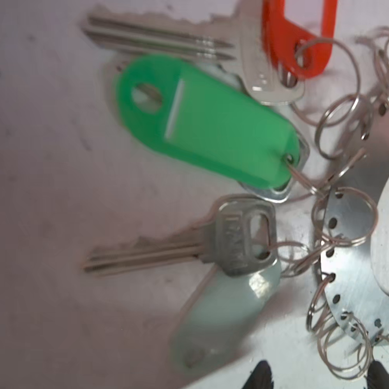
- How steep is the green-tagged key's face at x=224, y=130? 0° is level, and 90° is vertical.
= 1°.
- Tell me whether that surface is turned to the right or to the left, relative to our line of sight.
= Right.
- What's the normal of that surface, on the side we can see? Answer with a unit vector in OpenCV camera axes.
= (0.13, 0.17, -0.98)
